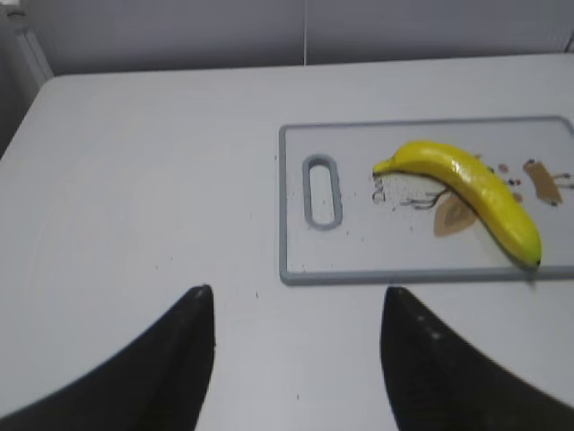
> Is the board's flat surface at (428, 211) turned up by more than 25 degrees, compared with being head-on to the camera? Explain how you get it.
Normal (right, down, forward): x=-0.04, y=-0.62, z=-0.78
Result: yes
